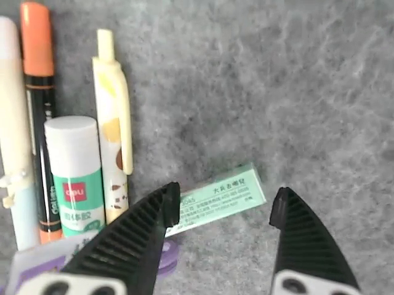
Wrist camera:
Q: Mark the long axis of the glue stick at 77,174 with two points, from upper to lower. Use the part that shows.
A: 70,115 and 83,233
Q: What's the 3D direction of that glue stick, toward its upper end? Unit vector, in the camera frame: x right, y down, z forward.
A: x=0.03, y=-0.95, z=-0.30
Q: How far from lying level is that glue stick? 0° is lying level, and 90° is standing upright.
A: 3°
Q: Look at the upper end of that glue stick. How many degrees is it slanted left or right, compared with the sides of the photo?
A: left by 6°
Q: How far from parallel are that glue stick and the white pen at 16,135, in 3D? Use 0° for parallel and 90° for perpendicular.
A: 8°
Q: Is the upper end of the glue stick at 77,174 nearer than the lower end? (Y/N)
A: Y
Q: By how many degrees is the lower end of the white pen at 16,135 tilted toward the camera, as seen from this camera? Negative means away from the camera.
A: -23
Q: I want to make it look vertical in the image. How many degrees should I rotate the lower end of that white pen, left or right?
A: turn it left by 4°
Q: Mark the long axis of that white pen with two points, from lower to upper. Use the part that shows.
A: 26,249 and 8,17
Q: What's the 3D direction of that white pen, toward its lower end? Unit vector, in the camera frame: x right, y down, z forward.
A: x=-0.15, y=0.92, z=0.35
